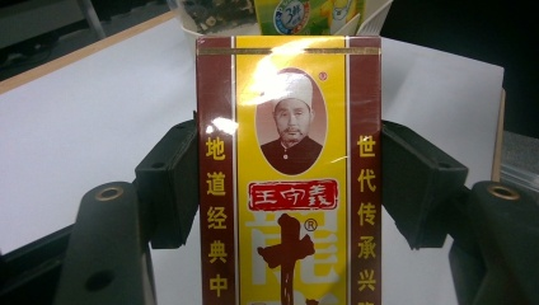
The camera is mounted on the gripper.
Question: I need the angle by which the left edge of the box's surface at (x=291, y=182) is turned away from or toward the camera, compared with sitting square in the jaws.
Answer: Toward by 2 deg

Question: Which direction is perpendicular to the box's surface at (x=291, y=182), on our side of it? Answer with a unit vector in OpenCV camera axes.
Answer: (0.04, -0.02, -1.00)

